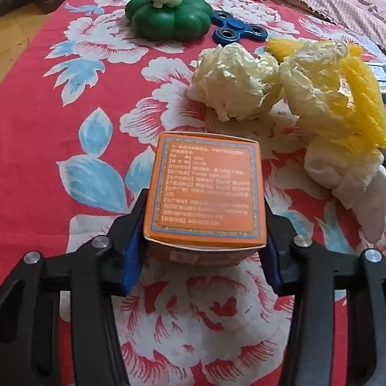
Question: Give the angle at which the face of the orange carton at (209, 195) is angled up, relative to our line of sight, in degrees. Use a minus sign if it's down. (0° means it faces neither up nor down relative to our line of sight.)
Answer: 20

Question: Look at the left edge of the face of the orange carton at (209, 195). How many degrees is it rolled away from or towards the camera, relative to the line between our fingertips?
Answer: Towards by 5 deg

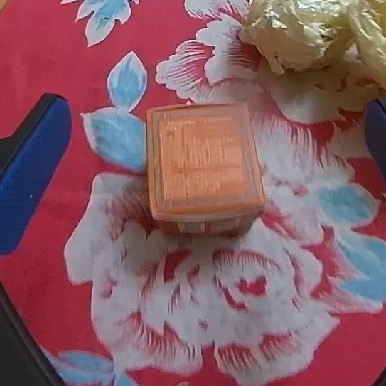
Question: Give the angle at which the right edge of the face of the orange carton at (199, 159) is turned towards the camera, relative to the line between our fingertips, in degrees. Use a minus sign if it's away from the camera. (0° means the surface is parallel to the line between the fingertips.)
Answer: -1

